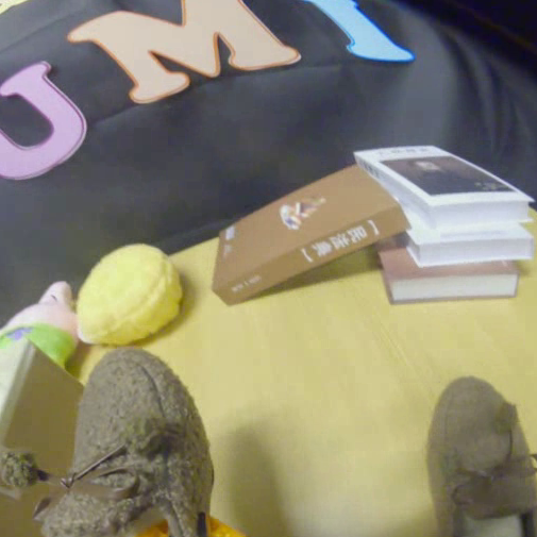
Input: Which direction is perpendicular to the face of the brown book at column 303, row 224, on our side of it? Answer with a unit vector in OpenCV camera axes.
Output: [-0.56, -0.65, -0.51]
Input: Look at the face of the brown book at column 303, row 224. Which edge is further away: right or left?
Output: The left edge.
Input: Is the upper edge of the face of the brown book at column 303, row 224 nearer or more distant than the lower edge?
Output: More distant.
